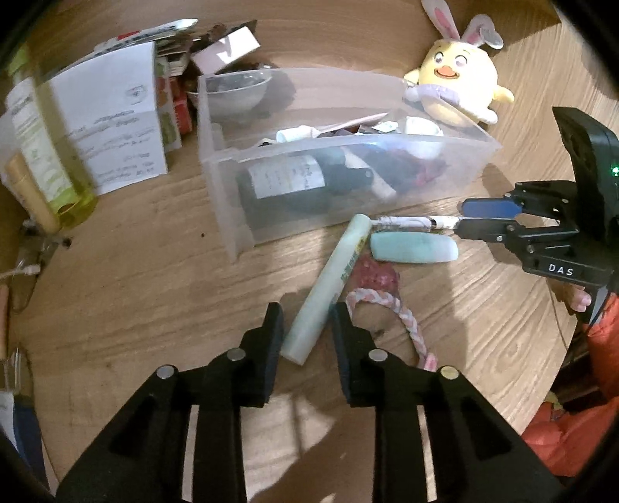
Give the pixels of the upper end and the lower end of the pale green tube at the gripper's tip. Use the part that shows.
(364, 215) and (287, 359)
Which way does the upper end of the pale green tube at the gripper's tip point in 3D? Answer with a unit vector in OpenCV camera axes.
x=0.46, y=-0.72, z=0.52
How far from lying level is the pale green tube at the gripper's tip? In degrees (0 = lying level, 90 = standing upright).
1 degree
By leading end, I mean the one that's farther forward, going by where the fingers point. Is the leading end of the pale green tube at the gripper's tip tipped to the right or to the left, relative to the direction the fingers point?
right
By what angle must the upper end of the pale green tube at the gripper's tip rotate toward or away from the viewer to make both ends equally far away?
turn it toward the viewer by 30 degrees
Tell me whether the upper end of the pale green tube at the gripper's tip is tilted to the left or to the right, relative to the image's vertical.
right
